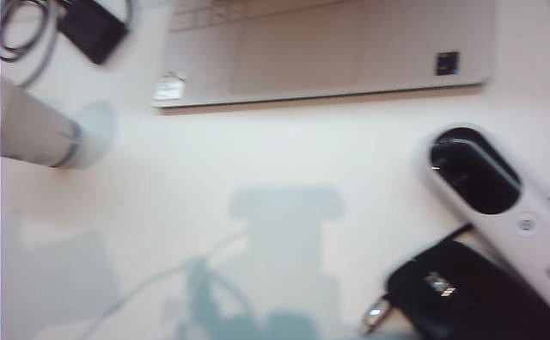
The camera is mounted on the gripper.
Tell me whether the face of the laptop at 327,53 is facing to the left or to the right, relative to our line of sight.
left
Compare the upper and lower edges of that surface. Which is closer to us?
lower
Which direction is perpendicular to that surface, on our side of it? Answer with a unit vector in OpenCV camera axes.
[-0.41, -0.30, -0.86]
